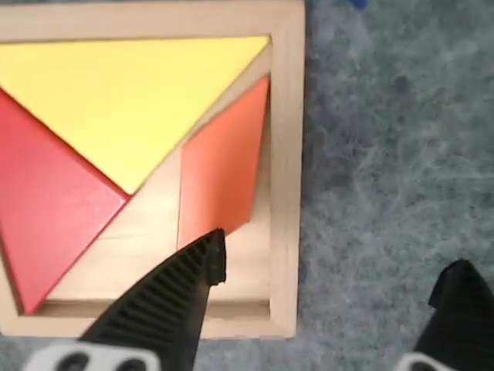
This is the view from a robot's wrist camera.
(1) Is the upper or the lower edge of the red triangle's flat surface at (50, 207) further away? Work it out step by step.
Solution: Normal (right, down, forward): [-0.05, 0.33, -0.94]
Result: the lower edge
